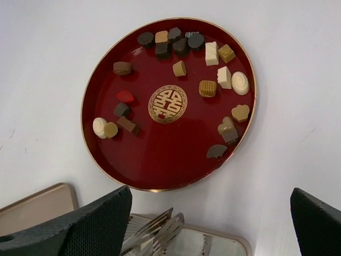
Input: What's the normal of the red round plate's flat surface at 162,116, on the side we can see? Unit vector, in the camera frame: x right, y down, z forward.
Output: x=-0.35, y=-0.35, z=-0.87
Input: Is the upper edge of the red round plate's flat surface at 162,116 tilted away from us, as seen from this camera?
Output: yes
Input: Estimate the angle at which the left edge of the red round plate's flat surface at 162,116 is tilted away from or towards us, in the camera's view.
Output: 24° away
